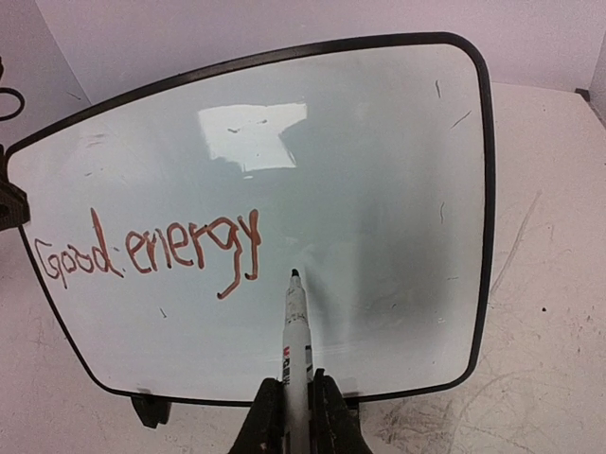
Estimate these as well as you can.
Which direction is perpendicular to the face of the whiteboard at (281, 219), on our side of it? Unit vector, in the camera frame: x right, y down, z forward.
(-0.08, 0.34, -0.94)
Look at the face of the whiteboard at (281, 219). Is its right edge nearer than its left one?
yes
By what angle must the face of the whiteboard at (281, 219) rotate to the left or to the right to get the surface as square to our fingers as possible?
turn it right by 6 deg
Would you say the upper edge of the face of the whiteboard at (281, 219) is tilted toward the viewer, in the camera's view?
yes
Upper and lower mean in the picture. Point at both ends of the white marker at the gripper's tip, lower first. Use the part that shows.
(297, 453) and (296, 270)
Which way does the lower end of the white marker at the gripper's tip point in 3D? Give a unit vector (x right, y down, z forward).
(0.02, 0.33, -0.94)
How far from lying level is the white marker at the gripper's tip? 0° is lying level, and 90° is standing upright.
32 deg
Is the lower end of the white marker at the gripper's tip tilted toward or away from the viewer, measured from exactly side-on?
toward
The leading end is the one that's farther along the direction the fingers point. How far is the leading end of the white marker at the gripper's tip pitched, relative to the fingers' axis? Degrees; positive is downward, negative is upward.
7
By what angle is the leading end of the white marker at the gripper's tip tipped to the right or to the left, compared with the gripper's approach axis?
0 deg
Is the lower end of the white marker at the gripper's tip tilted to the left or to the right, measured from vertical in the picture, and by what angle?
0 deg
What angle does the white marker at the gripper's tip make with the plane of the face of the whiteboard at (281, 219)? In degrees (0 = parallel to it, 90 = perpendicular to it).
84 deg
